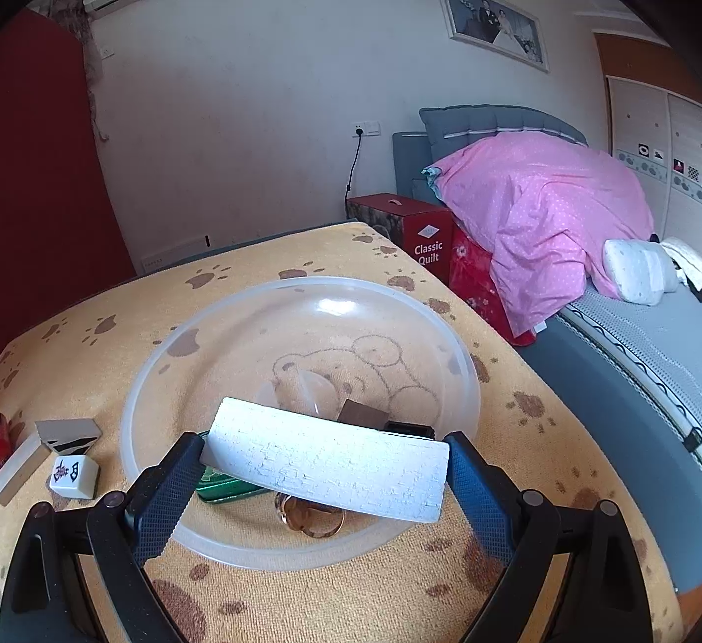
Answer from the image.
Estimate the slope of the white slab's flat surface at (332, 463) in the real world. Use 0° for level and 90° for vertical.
20°
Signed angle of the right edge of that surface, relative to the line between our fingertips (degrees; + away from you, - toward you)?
-7
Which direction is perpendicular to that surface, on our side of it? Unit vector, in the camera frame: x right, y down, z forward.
x=-0.05, y=-0.55, z=-0.83
